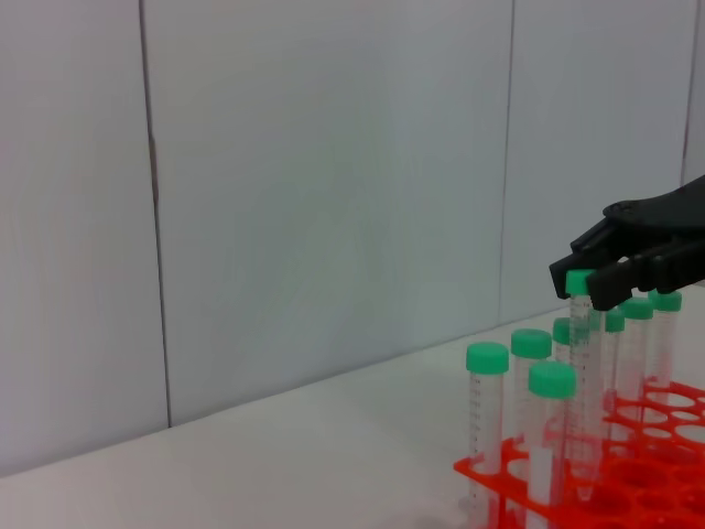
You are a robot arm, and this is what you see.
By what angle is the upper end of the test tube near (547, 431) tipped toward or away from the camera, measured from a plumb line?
0 degrees

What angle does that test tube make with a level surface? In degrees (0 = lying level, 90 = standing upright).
89 degrees

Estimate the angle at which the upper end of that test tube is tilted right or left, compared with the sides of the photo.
5 degrees right

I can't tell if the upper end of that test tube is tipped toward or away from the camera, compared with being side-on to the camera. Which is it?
toward

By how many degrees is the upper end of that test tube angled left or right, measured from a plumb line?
1 degree right

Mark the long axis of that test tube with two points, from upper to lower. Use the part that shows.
(553, 361) and (541, 504)

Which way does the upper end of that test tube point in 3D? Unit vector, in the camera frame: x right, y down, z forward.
x=0.01, y=-0.98, z=-0.22

